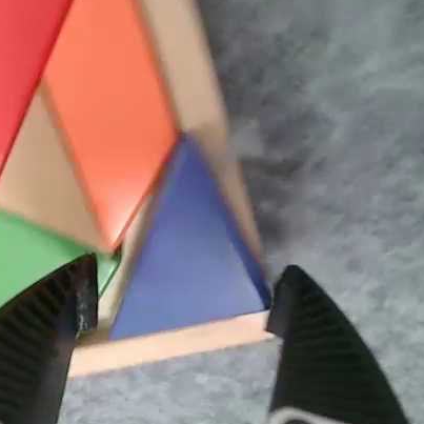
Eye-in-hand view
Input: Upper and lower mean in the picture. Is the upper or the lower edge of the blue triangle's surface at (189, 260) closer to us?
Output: upper
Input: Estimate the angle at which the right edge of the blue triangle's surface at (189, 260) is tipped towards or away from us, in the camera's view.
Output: towards by 3 degrees
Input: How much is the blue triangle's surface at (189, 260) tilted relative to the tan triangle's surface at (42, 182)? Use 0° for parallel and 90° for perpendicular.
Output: 2 degrees
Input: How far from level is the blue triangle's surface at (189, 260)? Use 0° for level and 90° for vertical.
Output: 3 degrees
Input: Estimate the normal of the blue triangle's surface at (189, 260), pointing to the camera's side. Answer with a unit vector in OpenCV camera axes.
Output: x=0.00, y=0.44, z=-0.90
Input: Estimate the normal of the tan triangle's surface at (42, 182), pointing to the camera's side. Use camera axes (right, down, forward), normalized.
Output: x=0.03, y=0.44, z=-0.90
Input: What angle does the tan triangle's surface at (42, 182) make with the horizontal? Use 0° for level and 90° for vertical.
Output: 1 degree
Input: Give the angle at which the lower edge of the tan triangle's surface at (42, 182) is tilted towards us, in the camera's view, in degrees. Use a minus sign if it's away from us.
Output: -24
